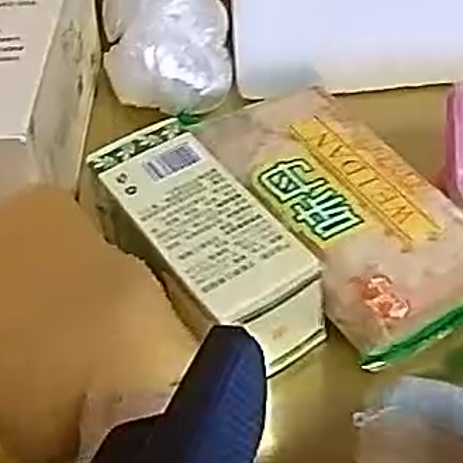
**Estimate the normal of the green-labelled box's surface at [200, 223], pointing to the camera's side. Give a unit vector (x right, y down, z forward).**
[-0.08, -0.68, -0.73]

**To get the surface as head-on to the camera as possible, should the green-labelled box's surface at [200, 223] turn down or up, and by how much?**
turn it down by 44°

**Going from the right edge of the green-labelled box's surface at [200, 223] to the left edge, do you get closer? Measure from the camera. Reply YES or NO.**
NO

